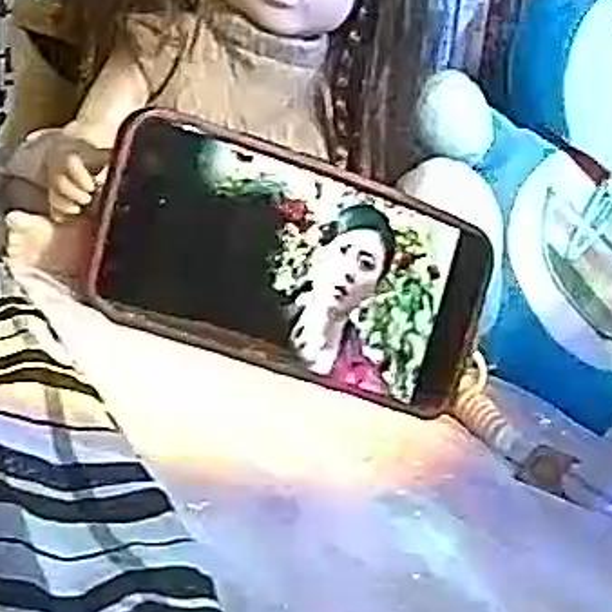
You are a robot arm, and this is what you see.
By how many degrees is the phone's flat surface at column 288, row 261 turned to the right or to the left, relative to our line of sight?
right by 23°
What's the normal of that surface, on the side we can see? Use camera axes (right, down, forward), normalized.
x=0.40, y=0.17, z=-0.90
